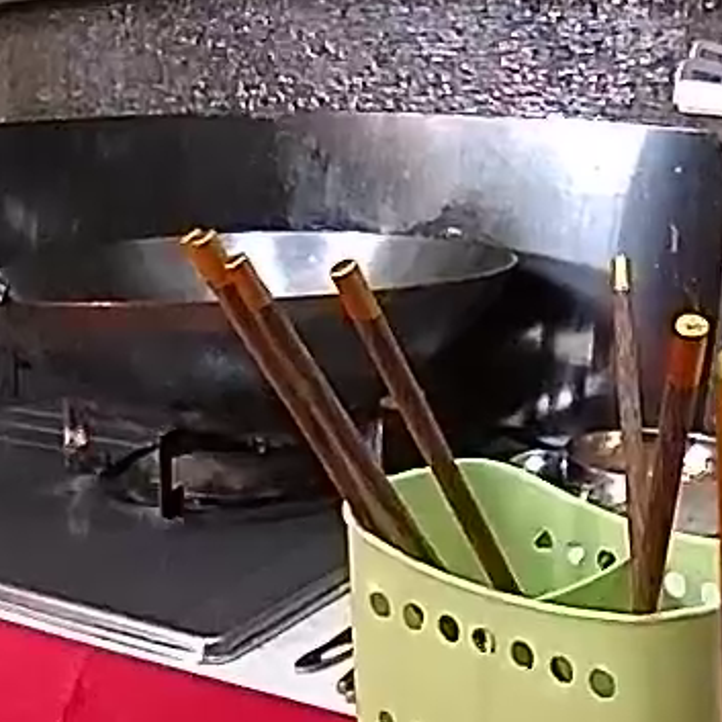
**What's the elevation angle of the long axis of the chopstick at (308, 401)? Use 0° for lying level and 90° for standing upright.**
55 deg

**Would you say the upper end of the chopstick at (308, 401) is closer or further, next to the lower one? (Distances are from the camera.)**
closer

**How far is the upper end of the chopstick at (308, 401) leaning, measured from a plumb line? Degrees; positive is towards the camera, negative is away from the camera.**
21

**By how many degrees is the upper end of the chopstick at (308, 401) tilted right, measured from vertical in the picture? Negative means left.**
-33

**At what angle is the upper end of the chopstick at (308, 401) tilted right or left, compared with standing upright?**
30 deg left

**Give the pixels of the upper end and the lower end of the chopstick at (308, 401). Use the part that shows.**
(198, 225) and (423, 575)

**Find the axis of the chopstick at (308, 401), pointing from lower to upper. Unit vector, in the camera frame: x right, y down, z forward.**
x=-0.45, y=-0.74, z=-0.49

